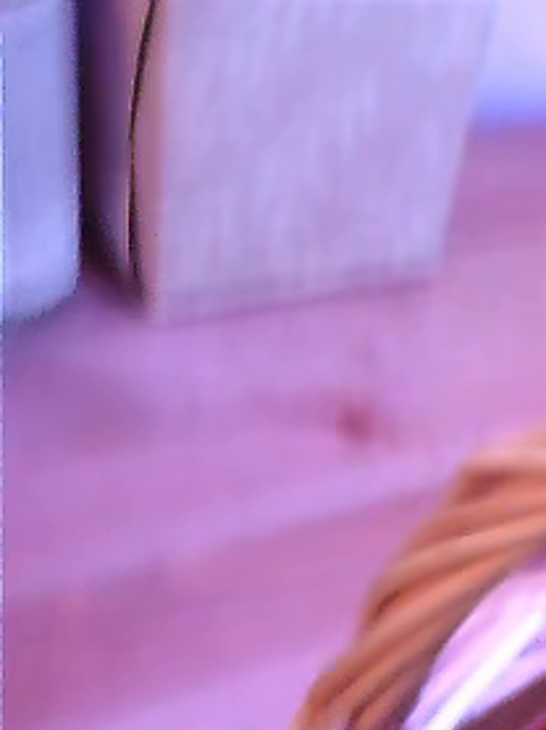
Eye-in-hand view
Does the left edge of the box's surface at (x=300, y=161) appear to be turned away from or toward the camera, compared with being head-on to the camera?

Toward.

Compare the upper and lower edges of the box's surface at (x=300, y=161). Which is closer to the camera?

Upper.

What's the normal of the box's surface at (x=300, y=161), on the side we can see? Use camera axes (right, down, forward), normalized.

(0.43, 0.66, -0.62)

